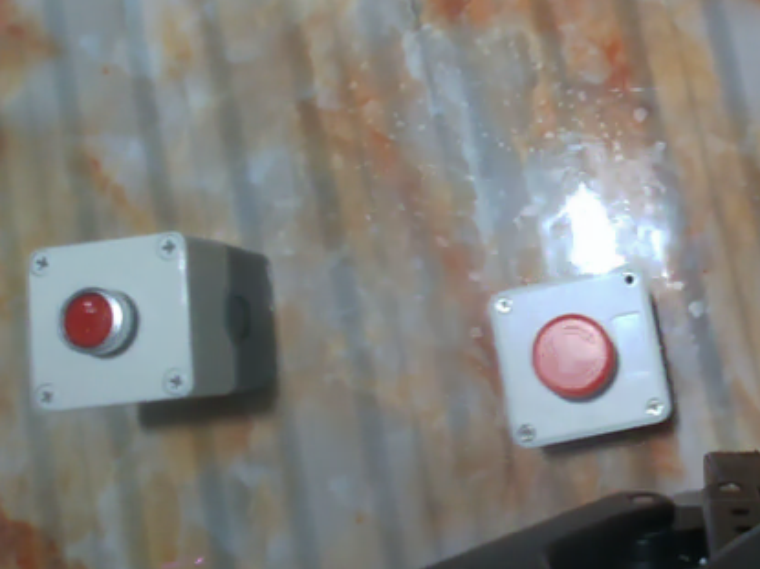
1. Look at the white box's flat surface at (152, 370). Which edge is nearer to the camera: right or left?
right
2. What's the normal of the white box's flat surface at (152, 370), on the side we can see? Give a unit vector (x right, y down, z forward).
[-0.30, -0.09, -0.95]
